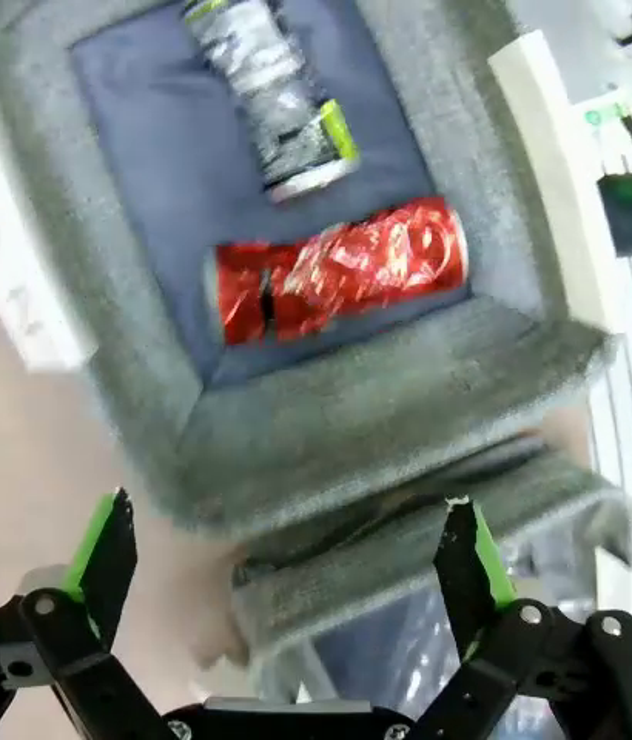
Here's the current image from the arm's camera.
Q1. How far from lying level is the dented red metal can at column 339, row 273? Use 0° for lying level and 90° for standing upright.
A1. 3 degrees

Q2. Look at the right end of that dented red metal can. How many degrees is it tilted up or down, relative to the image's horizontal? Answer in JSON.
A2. {"direction": "up", "degrees": 17}

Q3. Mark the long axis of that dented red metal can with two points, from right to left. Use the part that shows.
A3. column 464, row 236 and column 214, row 313

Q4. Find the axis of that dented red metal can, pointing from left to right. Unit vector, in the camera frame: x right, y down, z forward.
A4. (0.95, -0.30, 0.01)

